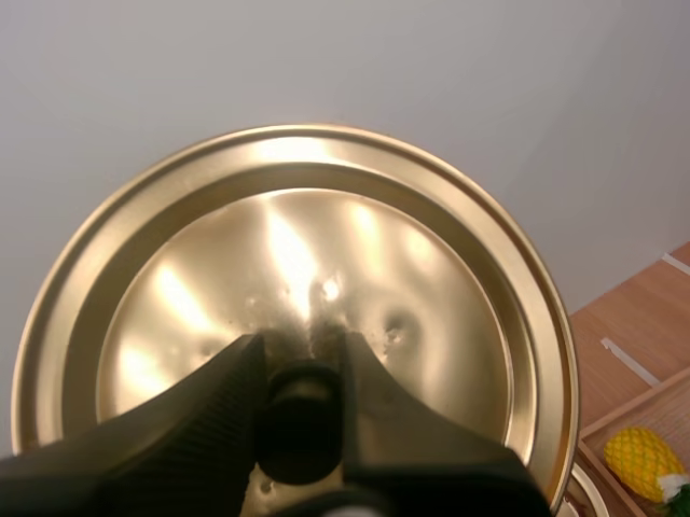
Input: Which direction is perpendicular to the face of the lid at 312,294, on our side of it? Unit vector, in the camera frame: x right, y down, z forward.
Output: (0.00, -0.03, -1.00)
